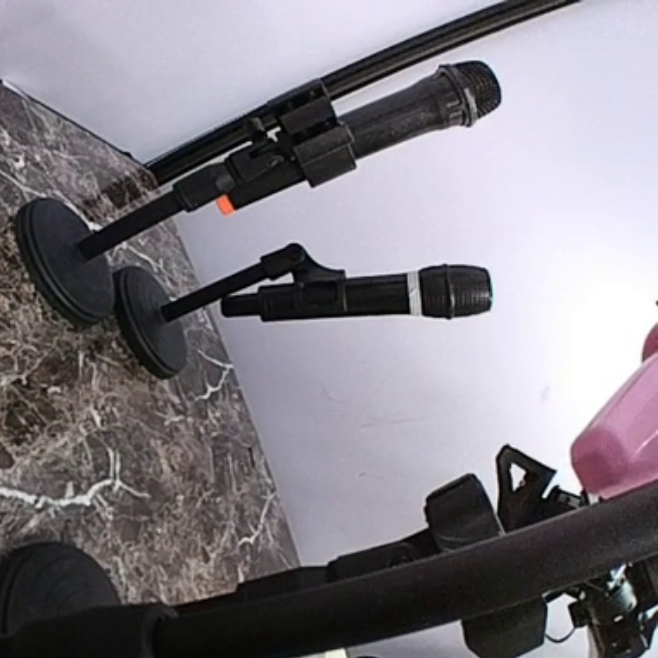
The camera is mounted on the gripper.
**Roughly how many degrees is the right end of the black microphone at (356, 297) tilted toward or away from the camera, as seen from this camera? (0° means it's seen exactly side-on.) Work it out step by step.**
Ends: right (491, 289); left (221, 309)
Axis, left to right (right, down, forward): (0.99, -0.07, -0.12)
Result: 4 degrees toward

